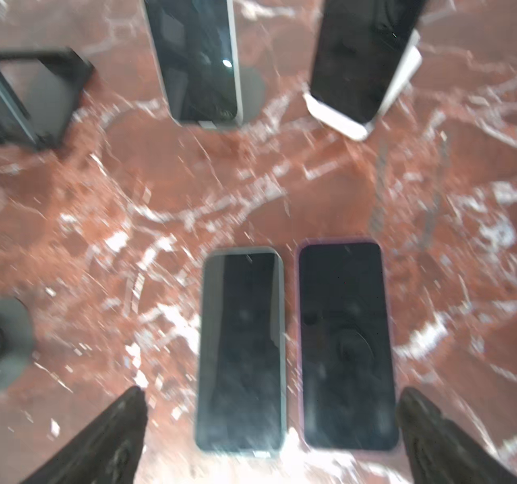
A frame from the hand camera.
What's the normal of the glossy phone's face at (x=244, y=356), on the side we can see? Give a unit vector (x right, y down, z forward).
x=-0.19, y=-0.24, z=-0.95
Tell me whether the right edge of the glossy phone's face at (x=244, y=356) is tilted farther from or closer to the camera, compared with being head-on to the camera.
Closer to the camera.
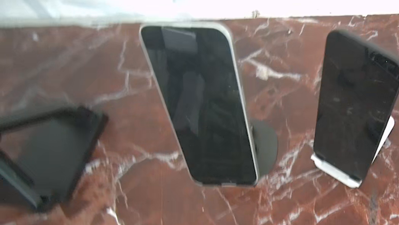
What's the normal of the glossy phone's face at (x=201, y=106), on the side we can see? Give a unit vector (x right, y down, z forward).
x=-0.42, y=0.40, z=-0.82
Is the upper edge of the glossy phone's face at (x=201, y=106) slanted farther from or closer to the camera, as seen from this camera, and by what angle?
Closer to the camera by 25 deg.
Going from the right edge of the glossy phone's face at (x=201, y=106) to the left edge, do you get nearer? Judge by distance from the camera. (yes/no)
No.
